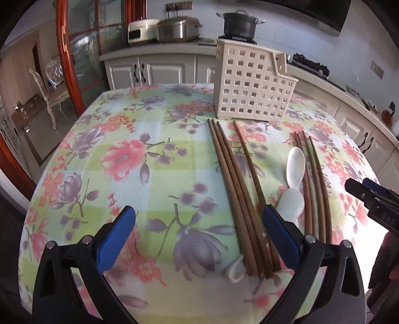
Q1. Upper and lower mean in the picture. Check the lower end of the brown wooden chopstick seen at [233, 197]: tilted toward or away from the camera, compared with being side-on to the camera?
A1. toward

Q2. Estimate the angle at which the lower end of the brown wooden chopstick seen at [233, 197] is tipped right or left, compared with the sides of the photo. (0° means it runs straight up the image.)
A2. 16 deg right

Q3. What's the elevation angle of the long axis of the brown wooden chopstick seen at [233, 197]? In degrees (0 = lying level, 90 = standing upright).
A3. 0 deg

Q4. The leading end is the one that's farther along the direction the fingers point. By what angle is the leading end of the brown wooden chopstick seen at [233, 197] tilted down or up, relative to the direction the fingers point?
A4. 34 deg up

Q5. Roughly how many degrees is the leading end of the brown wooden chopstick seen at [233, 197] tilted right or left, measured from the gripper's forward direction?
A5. 9 deg left

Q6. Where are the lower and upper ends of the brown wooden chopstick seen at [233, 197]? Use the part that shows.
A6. [253, 275] and [208, 119]

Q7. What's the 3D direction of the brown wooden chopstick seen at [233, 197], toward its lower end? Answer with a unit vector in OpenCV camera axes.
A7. x=0.14, y=0.74, z=-0.66

